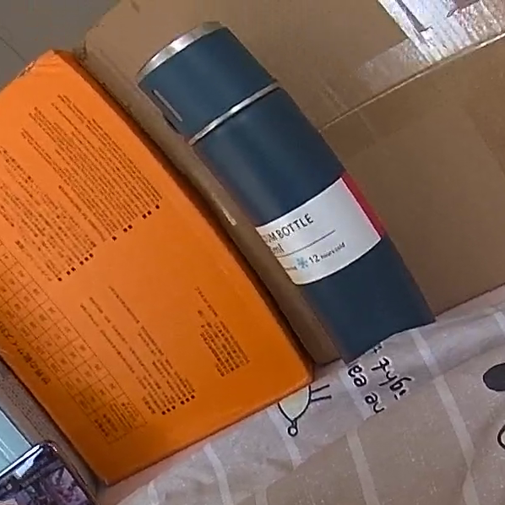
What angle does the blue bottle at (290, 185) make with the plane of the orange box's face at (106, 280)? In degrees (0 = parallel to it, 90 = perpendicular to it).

1 deg

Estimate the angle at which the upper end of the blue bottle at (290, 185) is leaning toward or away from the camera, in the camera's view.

toward the camera by 5 deg

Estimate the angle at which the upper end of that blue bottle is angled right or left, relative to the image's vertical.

left by 34 deg

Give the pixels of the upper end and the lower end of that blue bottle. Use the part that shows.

(176, 39) and (383, 346)

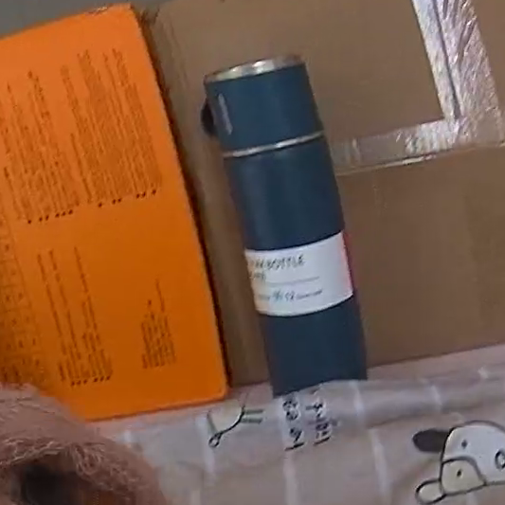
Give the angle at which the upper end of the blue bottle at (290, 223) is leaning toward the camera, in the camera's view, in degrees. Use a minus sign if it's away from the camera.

12

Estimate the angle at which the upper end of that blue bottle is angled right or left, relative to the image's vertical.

left by 12 deg

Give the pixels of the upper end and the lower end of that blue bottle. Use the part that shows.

(248, 62) and (319, 387)

